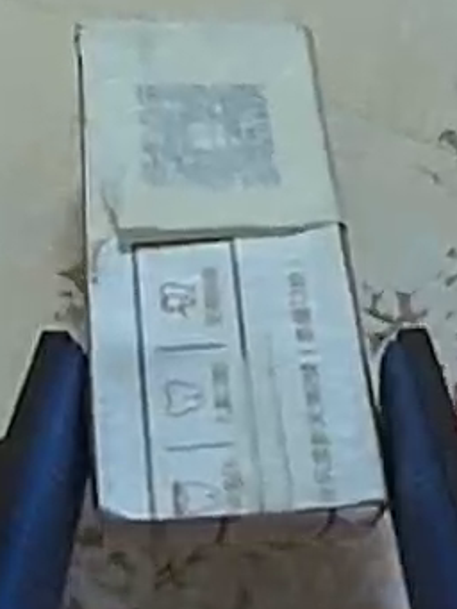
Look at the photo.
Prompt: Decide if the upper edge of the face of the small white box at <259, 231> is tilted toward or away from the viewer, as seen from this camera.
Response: Away from the viewer.

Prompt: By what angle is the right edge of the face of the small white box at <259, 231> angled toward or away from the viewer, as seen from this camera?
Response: 5 degrees away from the viewer.

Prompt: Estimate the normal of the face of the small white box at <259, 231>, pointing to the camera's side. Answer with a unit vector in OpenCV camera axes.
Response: [0.05, -0.44, -0.90]

